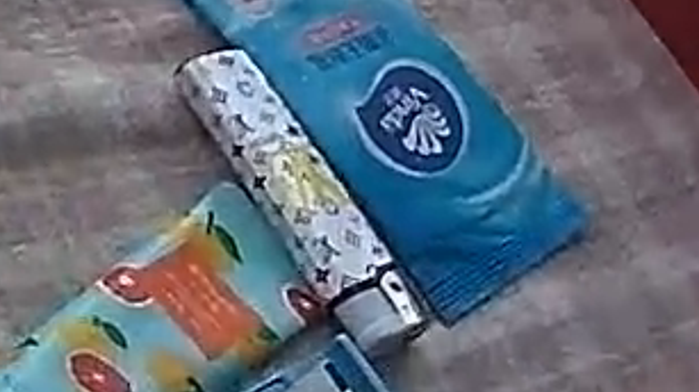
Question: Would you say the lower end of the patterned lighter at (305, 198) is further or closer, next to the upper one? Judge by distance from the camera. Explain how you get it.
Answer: Ends: lower (402, 349); upper (203, 50)
Axis, upper to lower (right, down, forward): [0.54, 0.78, -0.31]
Result: closer

